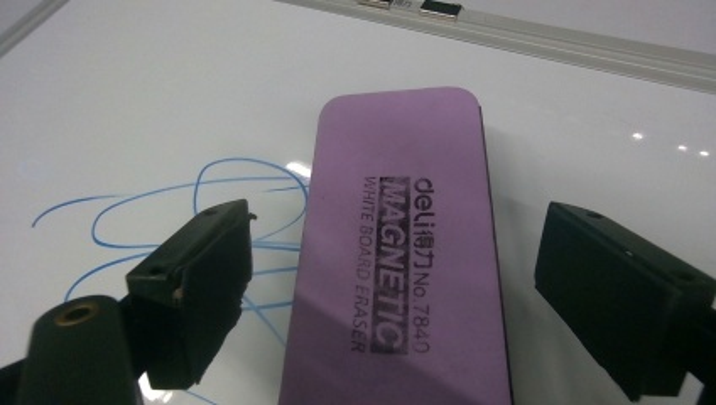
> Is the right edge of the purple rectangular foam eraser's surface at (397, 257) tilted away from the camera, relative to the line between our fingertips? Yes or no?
no
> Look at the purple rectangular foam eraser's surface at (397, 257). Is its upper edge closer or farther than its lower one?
farther
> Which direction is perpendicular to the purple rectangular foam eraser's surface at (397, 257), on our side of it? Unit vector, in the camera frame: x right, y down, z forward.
x=-0.18, y=-0.45, z=-0.88
